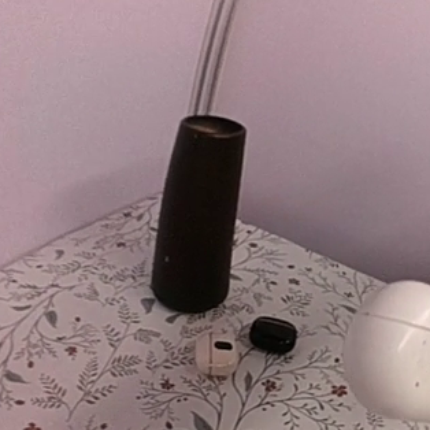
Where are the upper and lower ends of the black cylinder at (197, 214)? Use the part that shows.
(214, 116) and (187, 312)
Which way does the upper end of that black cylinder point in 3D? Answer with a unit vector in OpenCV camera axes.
x=0.13, y=-0.91, z=-0.39
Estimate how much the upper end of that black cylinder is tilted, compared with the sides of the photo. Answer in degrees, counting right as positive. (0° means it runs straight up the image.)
8
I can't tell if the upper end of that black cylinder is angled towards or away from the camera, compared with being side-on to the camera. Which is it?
Towards.
